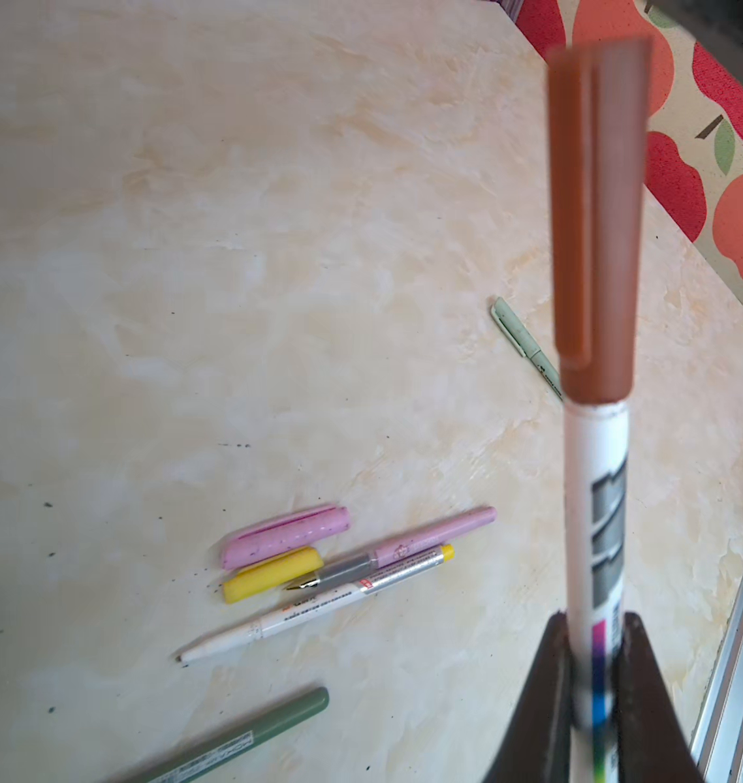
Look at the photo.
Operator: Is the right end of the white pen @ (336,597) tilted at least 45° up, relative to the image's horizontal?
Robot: No
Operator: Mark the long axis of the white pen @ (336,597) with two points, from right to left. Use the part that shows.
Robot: (453,549) and (177,662)
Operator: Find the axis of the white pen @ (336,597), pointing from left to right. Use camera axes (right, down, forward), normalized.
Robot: [0.96, -0.14, 0.23]
